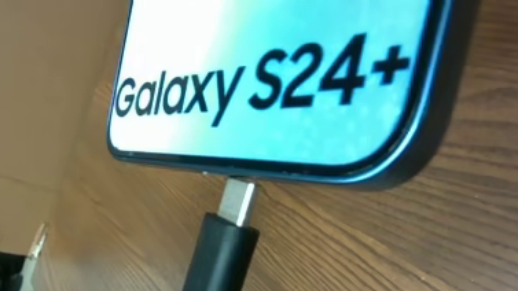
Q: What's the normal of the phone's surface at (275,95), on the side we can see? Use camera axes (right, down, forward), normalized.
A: x=-0.67, y=-0.23, z=-0.70
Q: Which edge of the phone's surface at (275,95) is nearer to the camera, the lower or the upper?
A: the lower edge
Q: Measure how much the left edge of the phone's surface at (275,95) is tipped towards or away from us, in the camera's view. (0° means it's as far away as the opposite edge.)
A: 43° away from us
